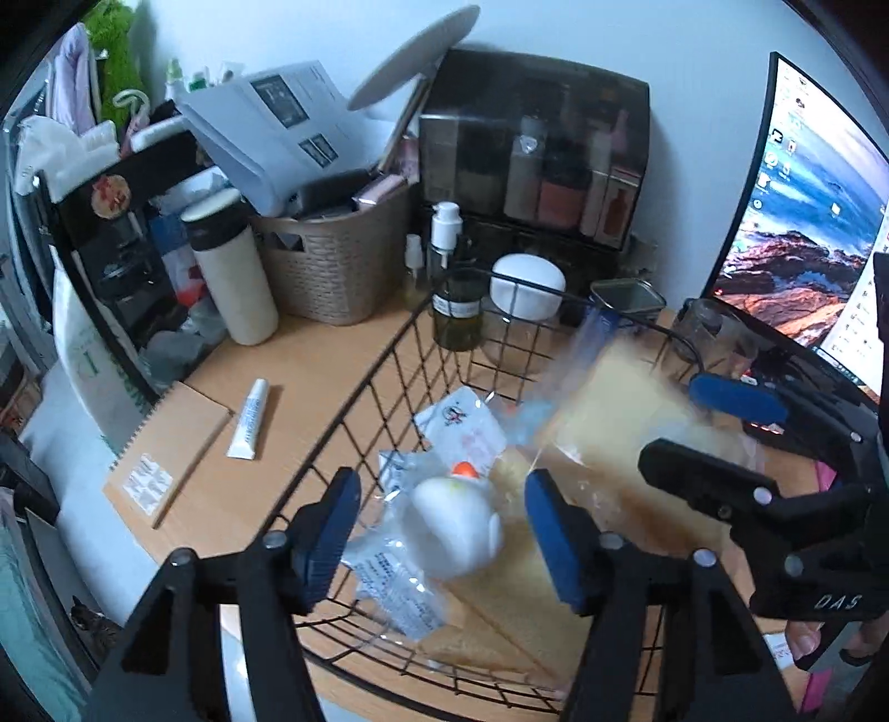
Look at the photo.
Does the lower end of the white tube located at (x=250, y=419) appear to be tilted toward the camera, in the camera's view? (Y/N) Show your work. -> Ends: lower (x=239, y=460); upper (x=263, y=379)
Axis, upper to lower (right, down, forward): [0.00, 0.78, -0.62]
Result: Y
